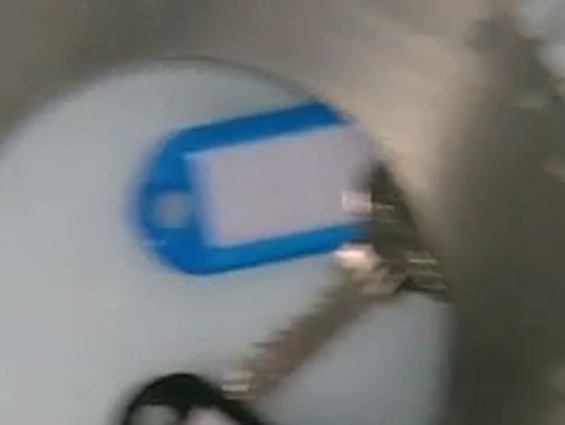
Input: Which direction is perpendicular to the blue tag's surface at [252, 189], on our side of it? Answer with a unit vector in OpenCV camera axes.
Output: (0.05, -0.27, -0.96)
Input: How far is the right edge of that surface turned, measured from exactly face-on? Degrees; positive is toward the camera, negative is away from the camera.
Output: -2
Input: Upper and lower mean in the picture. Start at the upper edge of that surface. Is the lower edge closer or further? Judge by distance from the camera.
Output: closer
